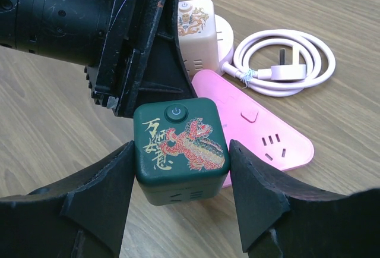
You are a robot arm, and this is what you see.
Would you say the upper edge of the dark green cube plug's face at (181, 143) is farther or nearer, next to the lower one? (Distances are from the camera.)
Farther.
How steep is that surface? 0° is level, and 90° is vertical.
12°.
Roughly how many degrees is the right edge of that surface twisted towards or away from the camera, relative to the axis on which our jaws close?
2° away.
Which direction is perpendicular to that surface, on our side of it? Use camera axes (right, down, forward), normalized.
(0.02, -0.41, -0.91)
